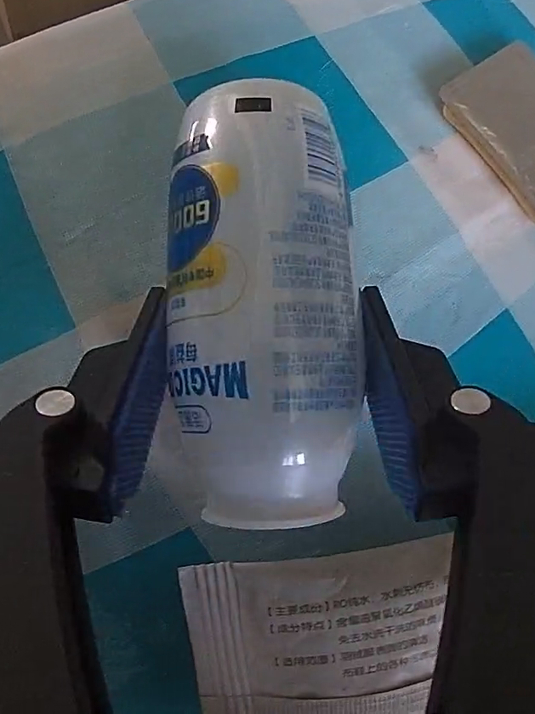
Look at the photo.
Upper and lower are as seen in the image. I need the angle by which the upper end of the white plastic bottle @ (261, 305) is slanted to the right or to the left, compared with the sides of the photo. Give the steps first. Ends: upper (254, 78); lower (269, 530)
Result: To the left by 2°.
